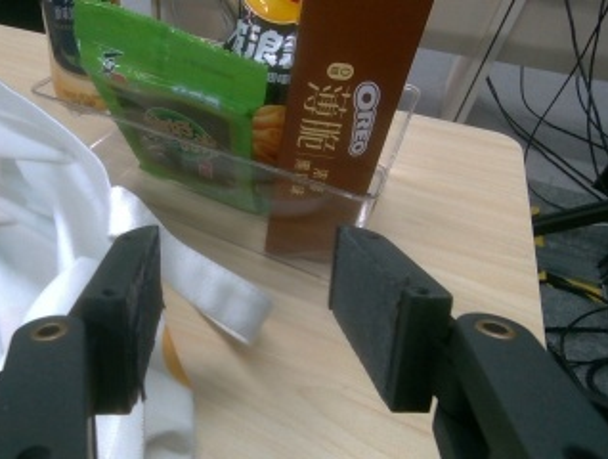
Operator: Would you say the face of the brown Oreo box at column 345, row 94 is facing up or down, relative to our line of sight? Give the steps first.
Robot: Normal (right, down, forward): [-0.04, 0.67, -0.74]
Result: down
